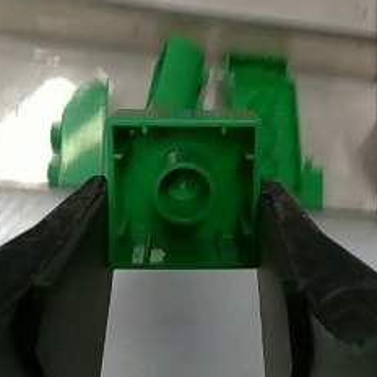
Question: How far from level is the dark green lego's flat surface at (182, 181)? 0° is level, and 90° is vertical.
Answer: 21 degrees

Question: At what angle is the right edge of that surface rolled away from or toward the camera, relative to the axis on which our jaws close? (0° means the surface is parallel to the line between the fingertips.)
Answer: away by 5 degrees

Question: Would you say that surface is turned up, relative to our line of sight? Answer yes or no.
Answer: no

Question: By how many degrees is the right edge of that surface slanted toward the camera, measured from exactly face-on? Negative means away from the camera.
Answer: -2

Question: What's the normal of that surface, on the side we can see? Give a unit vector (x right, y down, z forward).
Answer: (0.04, 0.26, -0.96)

